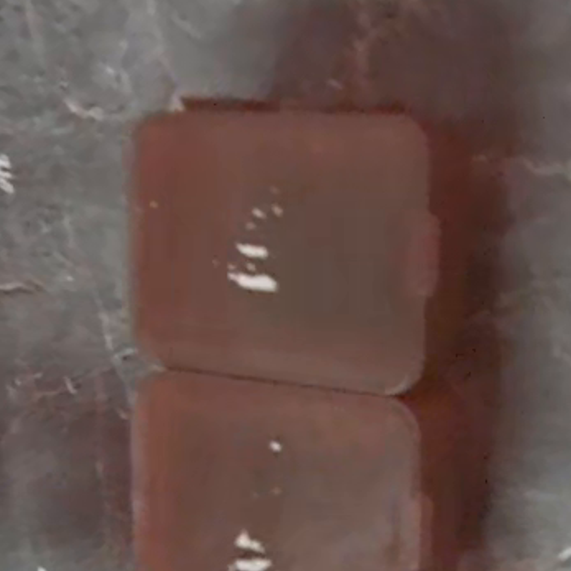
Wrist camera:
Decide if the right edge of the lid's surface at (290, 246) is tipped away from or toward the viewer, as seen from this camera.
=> Toward the viewer.
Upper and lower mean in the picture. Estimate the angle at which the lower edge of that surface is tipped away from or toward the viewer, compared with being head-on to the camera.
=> Away from the viewer by 3°.
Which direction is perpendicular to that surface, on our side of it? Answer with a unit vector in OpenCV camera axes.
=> (-0.54, 0.07, -0.84)
